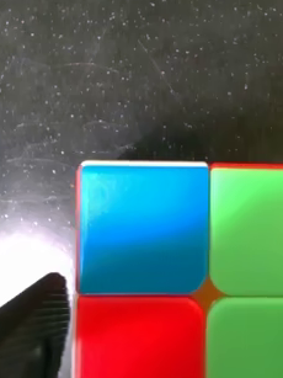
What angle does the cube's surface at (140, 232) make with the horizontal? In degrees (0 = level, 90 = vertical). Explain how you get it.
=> Normal (right, down, forward): [-0.03, 0.03, -1.00]
Up: [-0.05, 0.05, -1.00]
Result: 2°
